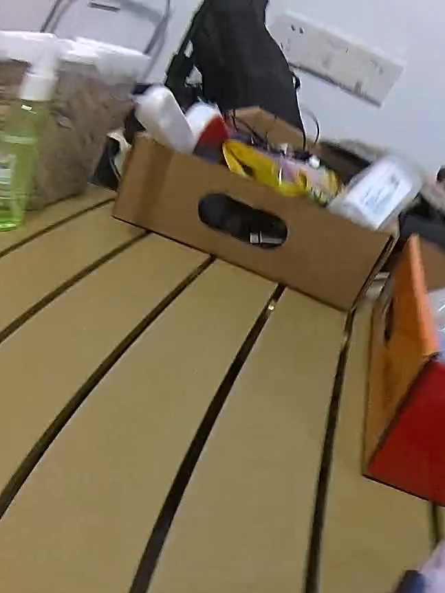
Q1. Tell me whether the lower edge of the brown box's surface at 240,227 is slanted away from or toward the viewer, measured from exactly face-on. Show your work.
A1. Normal (right, down, forward): (-0.28, 0.41, -0.87)
Result: Away.

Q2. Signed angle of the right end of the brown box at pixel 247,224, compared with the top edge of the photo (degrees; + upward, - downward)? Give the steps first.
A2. Ends: right 375,278; left 118,178
Result: -21

